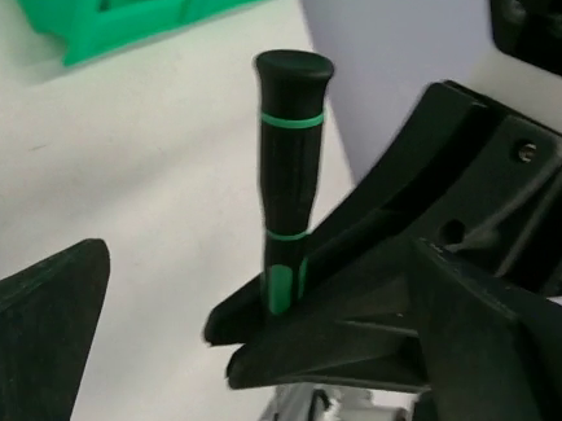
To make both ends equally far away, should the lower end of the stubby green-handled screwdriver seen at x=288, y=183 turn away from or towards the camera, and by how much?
Turn it 39° towards the camera.
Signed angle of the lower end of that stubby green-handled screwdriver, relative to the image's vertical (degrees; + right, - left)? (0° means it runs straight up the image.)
-3
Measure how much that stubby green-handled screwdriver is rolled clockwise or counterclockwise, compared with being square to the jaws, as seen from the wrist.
2° clockwise.
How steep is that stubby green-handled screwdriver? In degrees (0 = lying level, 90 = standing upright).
26°.
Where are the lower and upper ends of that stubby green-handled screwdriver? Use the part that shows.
x=281, y=314 and x=296, y=50
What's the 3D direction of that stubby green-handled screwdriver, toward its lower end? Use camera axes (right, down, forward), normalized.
(-0.04, 0.78, 0.63)
